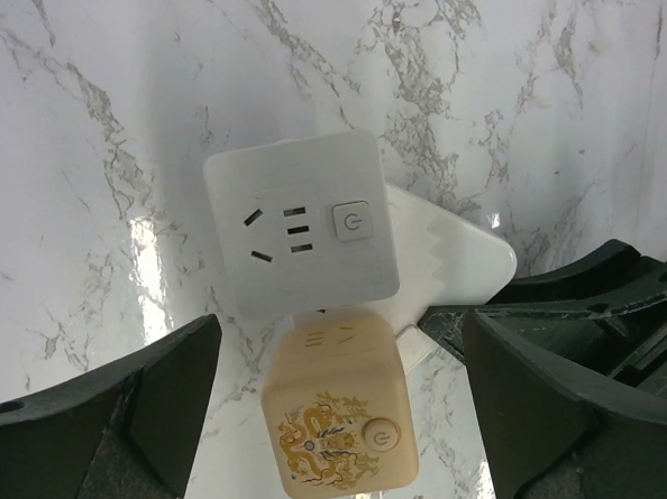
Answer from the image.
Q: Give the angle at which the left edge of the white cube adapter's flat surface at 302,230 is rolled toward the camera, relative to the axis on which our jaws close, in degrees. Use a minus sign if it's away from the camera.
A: 2
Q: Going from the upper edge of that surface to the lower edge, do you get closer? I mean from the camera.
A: nope
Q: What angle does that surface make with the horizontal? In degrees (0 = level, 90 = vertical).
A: 15 degrees
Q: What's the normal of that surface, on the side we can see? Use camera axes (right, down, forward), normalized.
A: (0.00, 0.19, -0.98)
